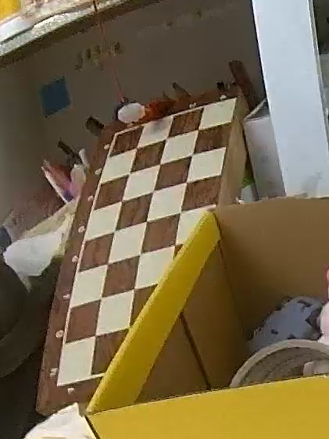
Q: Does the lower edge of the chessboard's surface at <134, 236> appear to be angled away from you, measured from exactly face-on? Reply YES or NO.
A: NO
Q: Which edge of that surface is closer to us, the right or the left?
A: The right edge.
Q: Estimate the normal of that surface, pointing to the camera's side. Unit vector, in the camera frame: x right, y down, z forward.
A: (-0.44, -0.59, -0.68)
